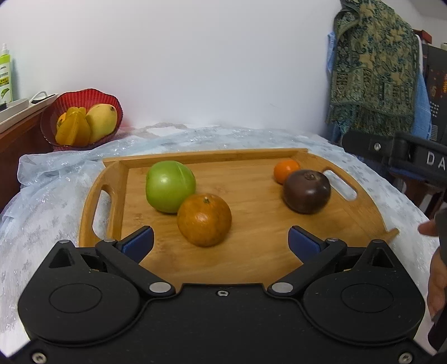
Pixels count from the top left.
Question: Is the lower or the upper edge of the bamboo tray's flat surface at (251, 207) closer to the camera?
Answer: lower

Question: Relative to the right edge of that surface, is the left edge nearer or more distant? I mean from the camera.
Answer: nearer

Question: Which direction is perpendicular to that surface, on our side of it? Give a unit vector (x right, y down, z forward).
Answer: x=0.10, y=-0.82, z=-0.56

